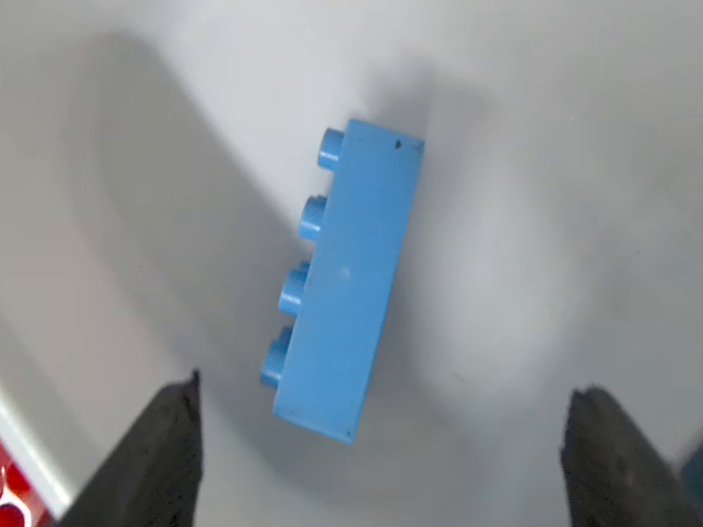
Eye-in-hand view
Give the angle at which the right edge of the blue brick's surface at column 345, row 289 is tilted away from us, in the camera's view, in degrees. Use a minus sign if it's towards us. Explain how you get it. Normal (right, down, forward): x=-0.09, y=0.09, z=-0.99
Result: -6
